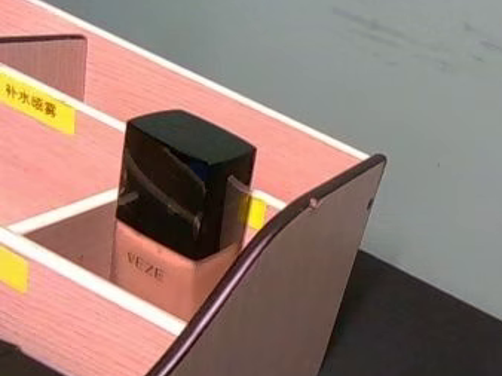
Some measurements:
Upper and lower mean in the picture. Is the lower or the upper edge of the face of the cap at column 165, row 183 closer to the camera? The upper edge
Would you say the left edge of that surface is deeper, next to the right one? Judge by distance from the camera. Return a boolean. True
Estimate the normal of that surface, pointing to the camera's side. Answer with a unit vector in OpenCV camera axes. x=-0.56, y=0.29, z=-0.78
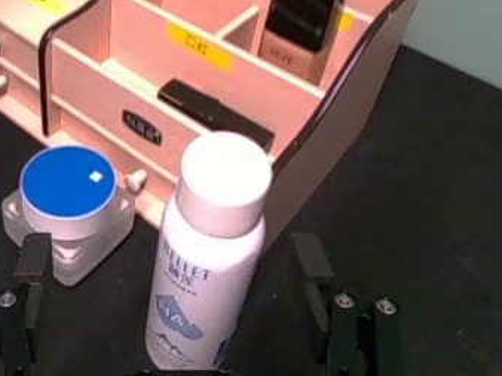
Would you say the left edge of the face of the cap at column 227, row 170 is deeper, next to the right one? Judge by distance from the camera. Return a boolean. False
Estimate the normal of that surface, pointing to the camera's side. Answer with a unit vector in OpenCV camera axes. x=0.15, y=-0.58, z=-0.80
